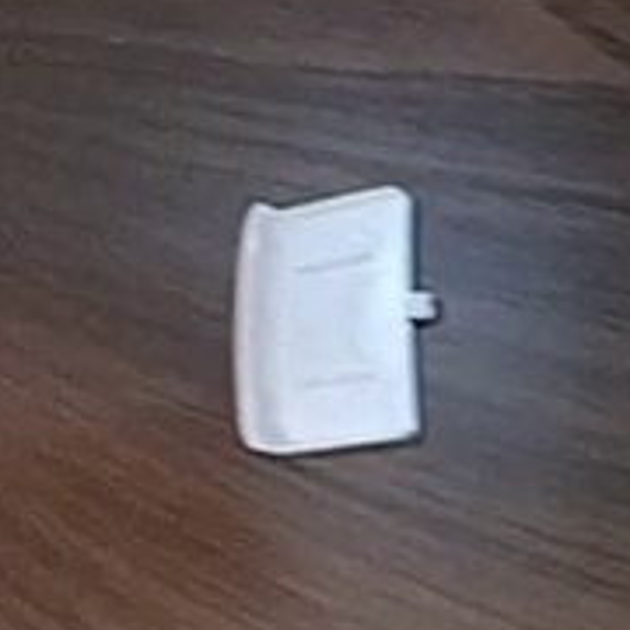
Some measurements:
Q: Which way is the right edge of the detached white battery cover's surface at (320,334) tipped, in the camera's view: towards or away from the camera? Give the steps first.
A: Normal (right, down, forward): (-0.53, -0.25, -0.81)
Result: Towards
